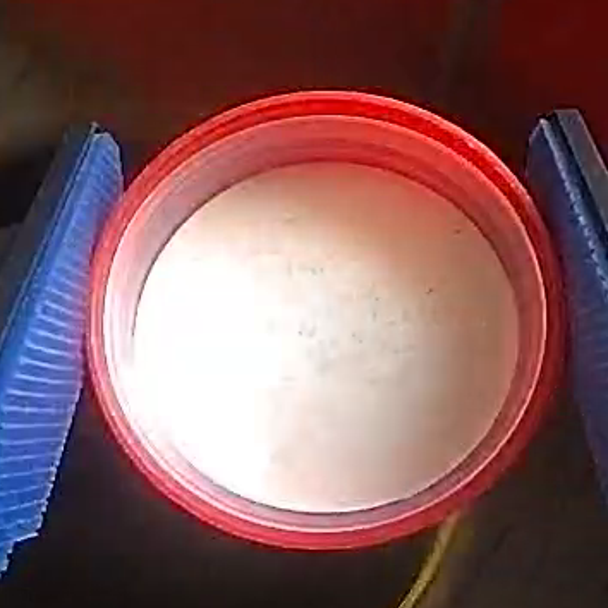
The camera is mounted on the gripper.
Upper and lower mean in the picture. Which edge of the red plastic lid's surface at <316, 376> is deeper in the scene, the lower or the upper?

Upper

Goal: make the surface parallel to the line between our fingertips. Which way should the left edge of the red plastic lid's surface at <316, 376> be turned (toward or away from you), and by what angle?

Turn it 4° toward me

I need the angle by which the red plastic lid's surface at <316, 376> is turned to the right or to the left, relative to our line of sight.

4° left

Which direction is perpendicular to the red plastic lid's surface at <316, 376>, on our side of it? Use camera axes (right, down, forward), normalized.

(-0.07, -0.46, -0.88)

